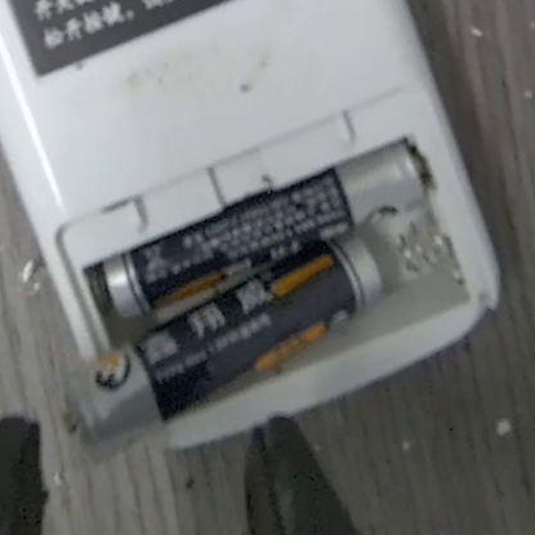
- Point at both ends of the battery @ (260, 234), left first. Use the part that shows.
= (97, 307) and (421, 161)
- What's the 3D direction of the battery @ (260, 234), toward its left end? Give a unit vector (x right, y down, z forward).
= (-0.92, 0.39, 0.01)
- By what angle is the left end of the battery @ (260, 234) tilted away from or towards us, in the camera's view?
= 0°
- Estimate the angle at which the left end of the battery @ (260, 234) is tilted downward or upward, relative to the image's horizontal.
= down by 24°
